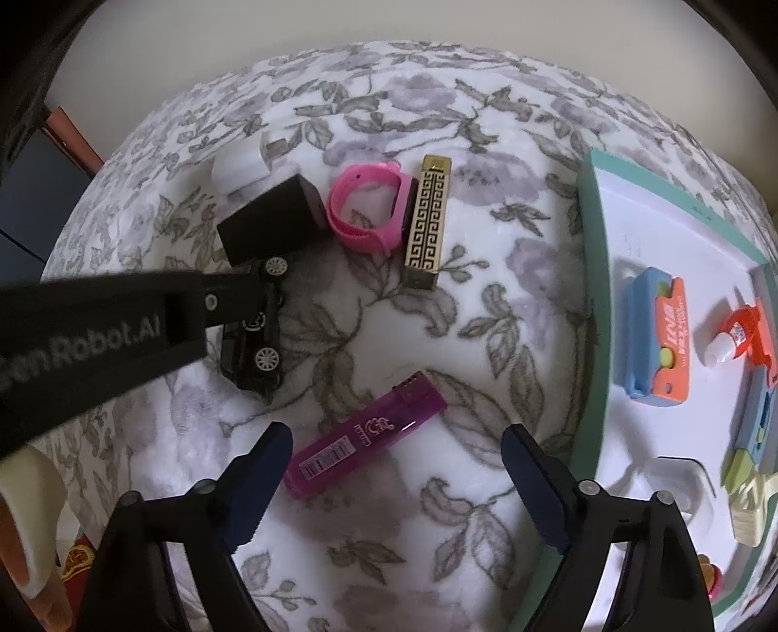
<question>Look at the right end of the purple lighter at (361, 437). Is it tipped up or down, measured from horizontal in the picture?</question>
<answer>up</answer>
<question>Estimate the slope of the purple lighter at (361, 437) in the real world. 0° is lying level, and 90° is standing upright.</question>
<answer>1°</answer>
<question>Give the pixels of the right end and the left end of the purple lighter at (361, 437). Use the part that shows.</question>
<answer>(435, 385) and (286, 486)</answer>
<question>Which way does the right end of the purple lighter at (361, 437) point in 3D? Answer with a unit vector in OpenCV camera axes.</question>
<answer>(0.81, -0.57, 0.11)</answer>
